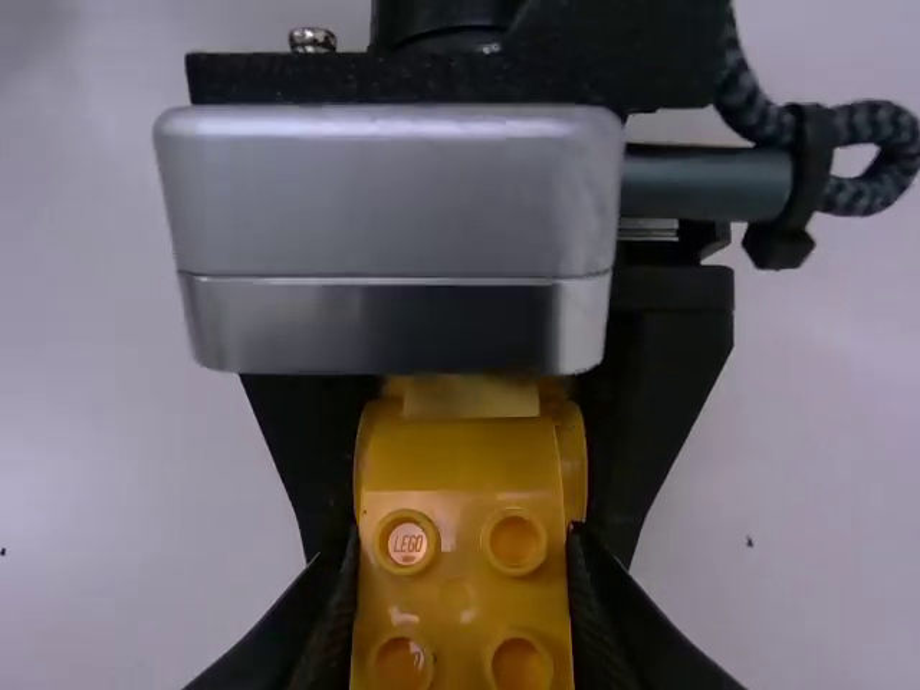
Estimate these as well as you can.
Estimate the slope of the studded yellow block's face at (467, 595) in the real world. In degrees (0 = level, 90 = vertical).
7°.
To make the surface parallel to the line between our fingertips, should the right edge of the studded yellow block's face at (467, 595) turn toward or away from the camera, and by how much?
Turn it away from the camera by 2°.
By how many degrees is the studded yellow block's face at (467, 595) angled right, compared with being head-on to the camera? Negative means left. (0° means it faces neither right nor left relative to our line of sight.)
-2
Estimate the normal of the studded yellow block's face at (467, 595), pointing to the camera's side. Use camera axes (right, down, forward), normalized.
[-0.06, -0.34, -0.94]
